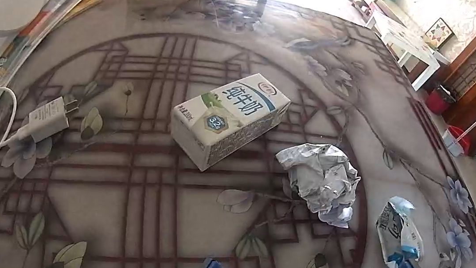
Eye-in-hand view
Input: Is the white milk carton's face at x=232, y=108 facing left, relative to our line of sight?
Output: No
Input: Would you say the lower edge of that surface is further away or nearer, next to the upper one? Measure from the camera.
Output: Nearer
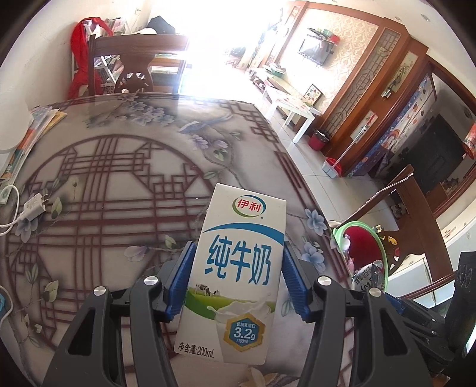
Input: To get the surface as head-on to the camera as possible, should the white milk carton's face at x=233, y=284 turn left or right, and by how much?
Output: Turn it left by 6 degrees
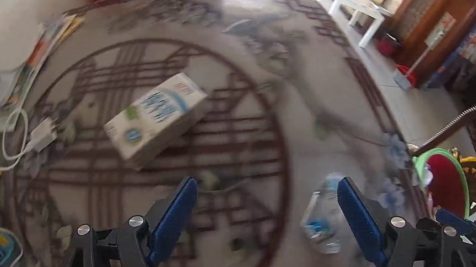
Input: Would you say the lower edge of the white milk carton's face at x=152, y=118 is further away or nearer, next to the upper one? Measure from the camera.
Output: Nearer
